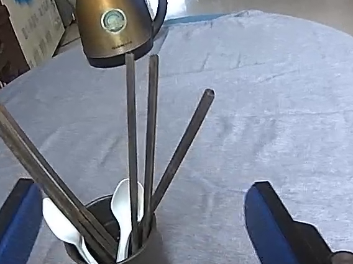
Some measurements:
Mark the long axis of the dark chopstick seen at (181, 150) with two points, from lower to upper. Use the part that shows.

(149, 211) and (211, 89)

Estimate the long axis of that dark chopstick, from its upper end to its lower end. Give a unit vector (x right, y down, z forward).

(-0.37, 0.77, 0.52)

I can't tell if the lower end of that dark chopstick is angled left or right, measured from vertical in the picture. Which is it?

left

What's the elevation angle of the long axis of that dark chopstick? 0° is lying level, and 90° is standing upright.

57°

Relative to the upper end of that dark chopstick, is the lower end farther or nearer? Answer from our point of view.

farther

